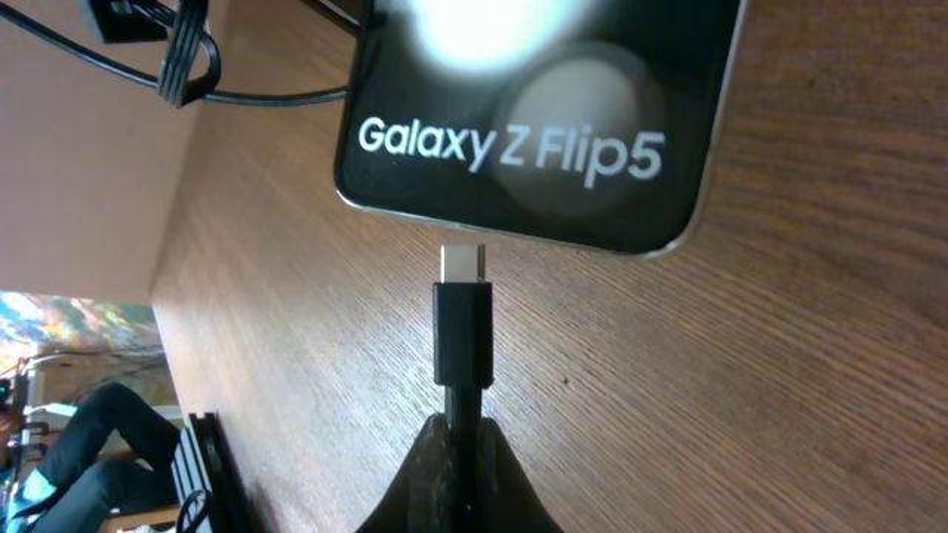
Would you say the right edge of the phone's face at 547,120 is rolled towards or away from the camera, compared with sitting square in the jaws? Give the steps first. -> Normal (right, down, forward): x=-0.49, y=-0.07, z=-0.87
Line between the fingertips: x=1.00, y=0.01, z=0.00
Result: Towards.
